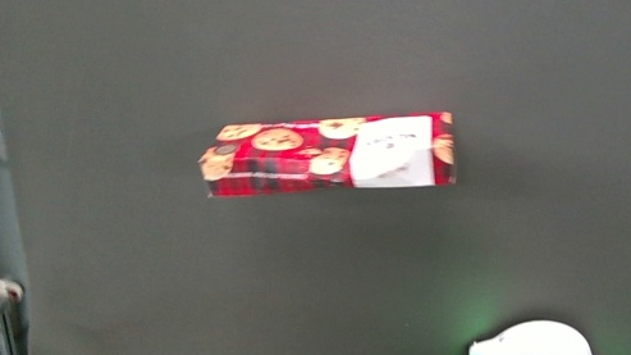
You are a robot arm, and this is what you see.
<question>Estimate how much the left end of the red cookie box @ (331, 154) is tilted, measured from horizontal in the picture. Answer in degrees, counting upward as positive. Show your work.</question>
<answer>Ends: left (199, 160); right (454, 149)
Result: -2</answer>
